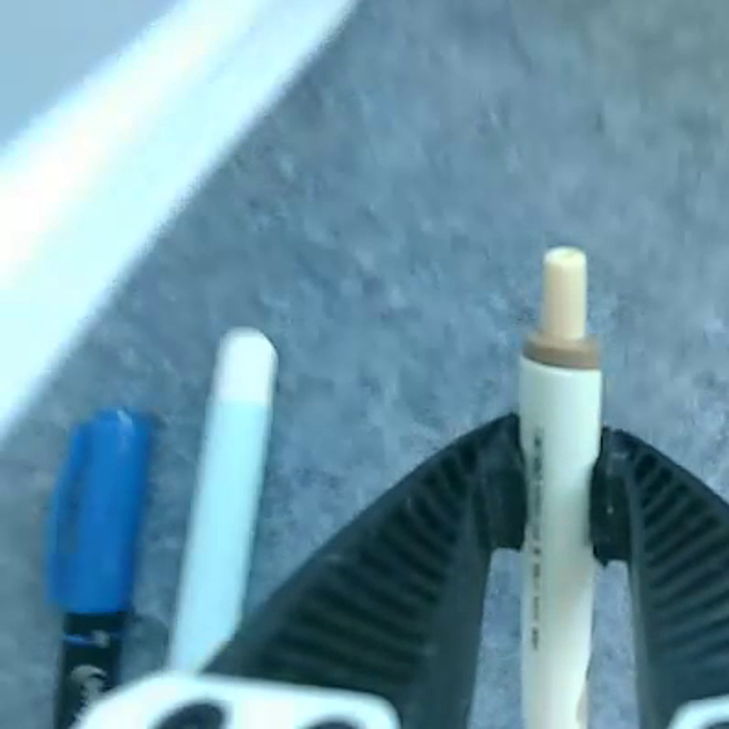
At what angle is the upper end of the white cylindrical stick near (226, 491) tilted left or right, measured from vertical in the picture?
Right by 7°.
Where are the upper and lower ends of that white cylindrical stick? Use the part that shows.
(248, 329) and (204, 669)
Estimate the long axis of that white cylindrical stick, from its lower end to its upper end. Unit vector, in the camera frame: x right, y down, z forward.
x=0.09, y=-0.99, z=0.06
